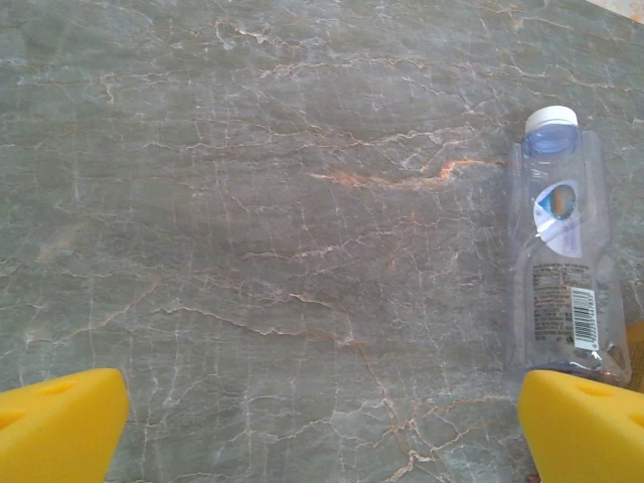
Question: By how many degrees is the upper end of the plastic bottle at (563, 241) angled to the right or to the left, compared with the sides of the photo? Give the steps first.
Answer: Ends: upper (554, 106); lower (571, 379)
Result: to the left by 3°

